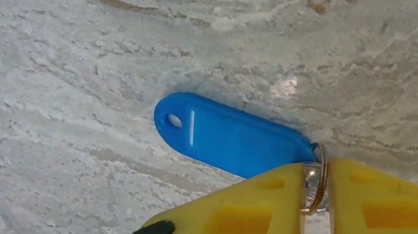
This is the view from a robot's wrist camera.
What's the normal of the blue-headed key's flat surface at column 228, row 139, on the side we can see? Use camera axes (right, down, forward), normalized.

[-0.48, 0.48, -0.74]

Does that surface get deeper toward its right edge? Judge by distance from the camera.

No.

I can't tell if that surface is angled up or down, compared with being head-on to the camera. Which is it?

Down.

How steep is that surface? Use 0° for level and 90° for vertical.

3 degrees.

